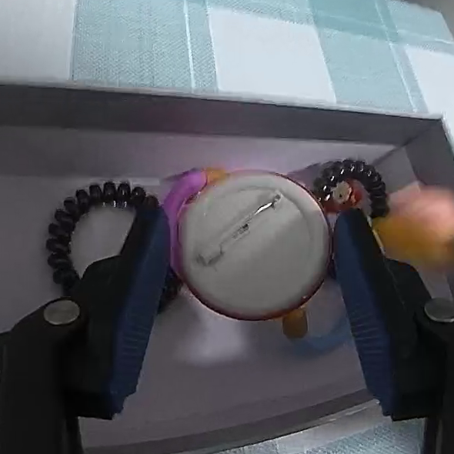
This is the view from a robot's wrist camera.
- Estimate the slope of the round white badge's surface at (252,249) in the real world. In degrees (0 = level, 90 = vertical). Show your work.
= Normal (right, down, forward): x=-0.16, y=-0.27, z=-0.95
Up: x=0.40, y=-0.31, z=-0.86
Result: 33°
